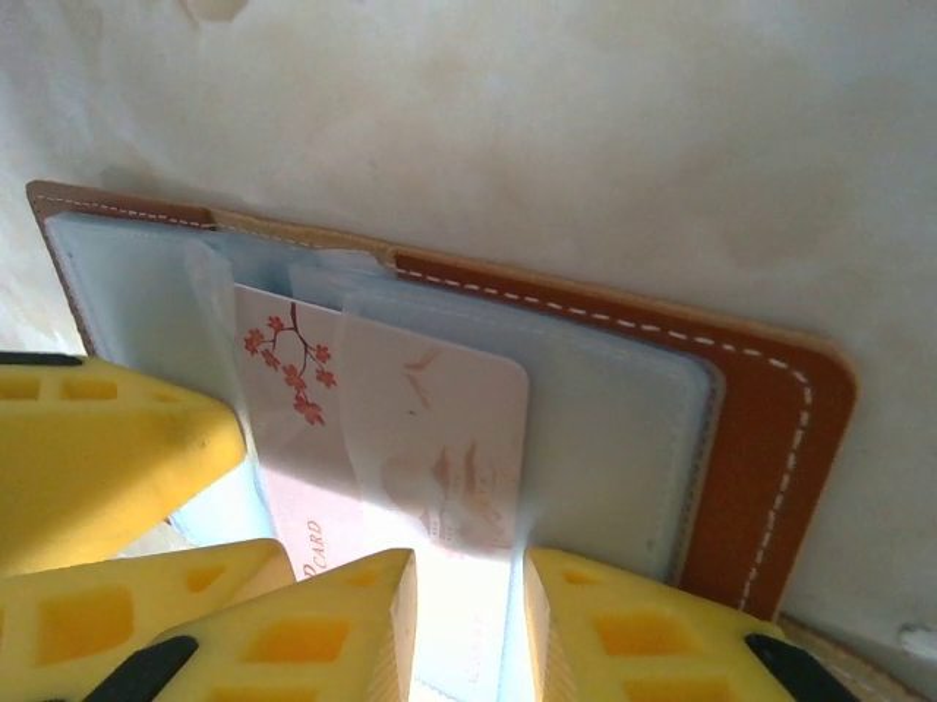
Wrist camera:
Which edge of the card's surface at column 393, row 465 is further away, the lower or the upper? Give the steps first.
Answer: Normal (right, down, forward): (-0.50, 0.42, -0.76)
Result: the lower edge
